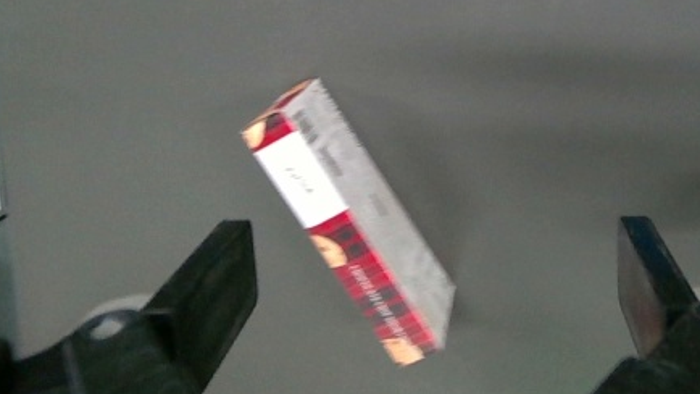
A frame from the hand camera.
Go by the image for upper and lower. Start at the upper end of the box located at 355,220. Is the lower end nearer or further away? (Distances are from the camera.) Further away.
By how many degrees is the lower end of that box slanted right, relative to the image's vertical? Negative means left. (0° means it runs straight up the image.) 34
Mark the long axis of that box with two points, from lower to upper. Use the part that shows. 442,347 and 273,100
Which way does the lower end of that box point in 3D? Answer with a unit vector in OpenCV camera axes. x=0.56, y=0.79, z=0.27
